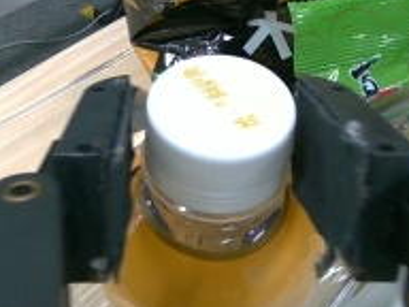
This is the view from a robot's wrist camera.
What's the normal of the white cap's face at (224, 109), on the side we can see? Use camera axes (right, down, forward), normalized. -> (0.11, -0.59, -0.80)
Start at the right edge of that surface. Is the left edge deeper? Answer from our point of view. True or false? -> False
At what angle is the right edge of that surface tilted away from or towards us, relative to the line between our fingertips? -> 4 degrees away from us
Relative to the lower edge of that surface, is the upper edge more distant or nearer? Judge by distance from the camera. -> More distant
